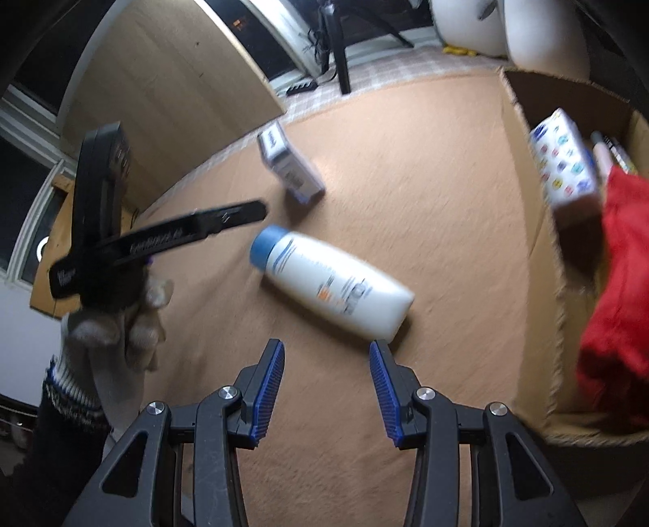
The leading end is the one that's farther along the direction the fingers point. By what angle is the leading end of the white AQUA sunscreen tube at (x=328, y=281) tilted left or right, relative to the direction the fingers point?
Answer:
53° left
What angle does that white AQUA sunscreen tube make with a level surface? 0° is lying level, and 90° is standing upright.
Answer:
6°
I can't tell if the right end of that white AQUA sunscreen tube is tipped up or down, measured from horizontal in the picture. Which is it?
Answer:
down
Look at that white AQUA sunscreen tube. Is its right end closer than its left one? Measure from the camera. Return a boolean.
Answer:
true
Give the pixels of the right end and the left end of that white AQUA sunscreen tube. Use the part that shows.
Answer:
(x=400, y=326) and (x=255, y=237)
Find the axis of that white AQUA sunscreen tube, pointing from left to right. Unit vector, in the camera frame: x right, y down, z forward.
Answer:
x=0.75, y=0.42, z=-0.51
